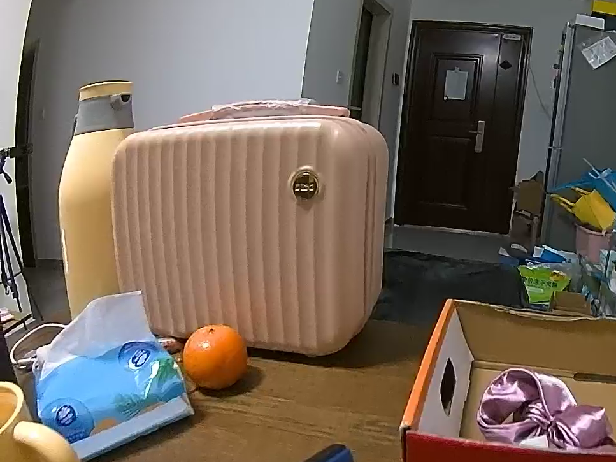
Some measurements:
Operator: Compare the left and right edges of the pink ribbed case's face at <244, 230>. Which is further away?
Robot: Left
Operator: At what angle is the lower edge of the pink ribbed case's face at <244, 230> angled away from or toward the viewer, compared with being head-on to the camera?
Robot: Away by 13 degrees
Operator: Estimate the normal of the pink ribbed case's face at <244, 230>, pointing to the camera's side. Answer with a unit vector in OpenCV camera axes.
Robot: x=-0.36, y=0.19, z=-0.91
